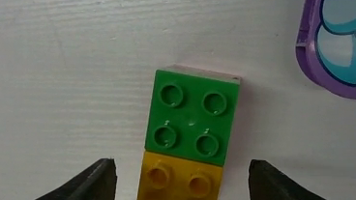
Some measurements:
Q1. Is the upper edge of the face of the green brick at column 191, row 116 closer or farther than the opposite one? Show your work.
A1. Normal (right, down, forward): x=-0.15, y=0.12, z=-0.98
Result: closer

